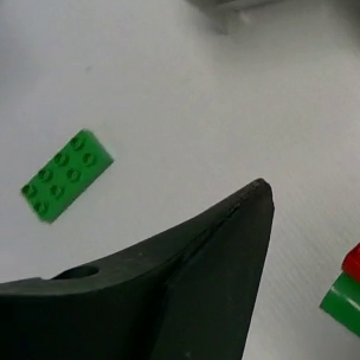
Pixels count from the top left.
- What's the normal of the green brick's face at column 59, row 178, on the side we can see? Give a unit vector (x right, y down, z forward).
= (-0.51, -0.08, -0.86)
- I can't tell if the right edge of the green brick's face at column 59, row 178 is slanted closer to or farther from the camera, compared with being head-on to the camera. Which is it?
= closer
